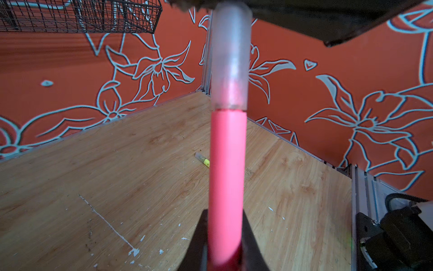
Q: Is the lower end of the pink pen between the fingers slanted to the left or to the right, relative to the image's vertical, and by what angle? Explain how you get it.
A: Ends: lower <225, 270>; upper <233, 1>
Result: left by 2°
